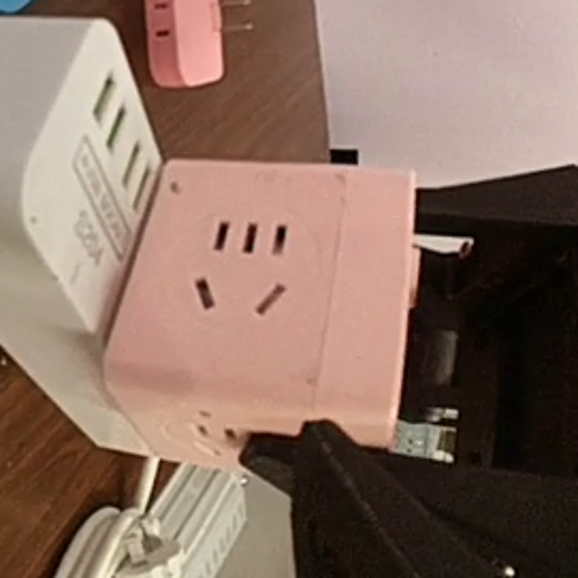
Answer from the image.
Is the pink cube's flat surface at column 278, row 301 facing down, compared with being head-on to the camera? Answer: No.
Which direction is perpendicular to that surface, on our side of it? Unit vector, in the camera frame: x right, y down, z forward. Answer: (-0.07, -0.48, -0.87)
